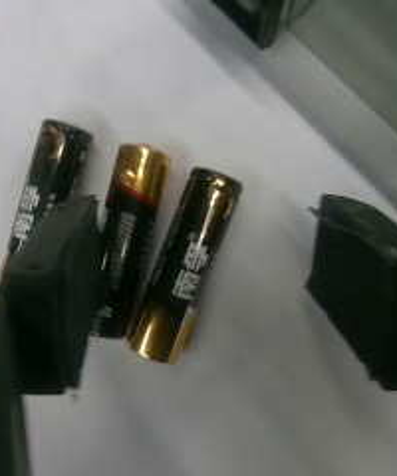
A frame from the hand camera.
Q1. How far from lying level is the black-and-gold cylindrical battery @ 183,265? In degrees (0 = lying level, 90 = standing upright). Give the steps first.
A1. Ends: lower 147,359; upper 219,173
Axis, upper to lower (right, down, forward): x=-0.36, y=0.93, z=0.01
Up: x=-0.08, y=-0.03, z=-1.00
Result: 1°

